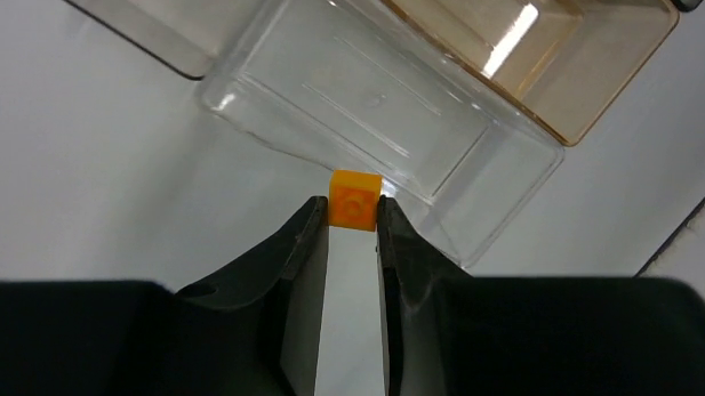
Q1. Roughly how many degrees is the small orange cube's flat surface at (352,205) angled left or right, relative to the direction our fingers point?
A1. left by 9 degrees

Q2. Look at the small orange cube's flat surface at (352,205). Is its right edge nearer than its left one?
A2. yes

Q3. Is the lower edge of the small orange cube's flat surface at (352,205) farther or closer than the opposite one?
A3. farther

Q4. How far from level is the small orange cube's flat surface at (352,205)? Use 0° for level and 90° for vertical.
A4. 17 degrees

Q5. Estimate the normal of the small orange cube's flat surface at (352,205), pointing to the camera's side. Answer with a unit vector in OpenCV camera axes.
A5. (-0.17, 0.41, -0.90)

